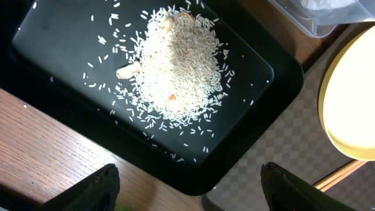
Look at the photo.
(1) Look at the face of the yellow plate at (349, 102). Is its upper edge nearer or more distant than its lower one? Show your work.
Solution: Normal (right, down, forward): x=0.12, y=0.28, z=-0.95
Result: Nearer.
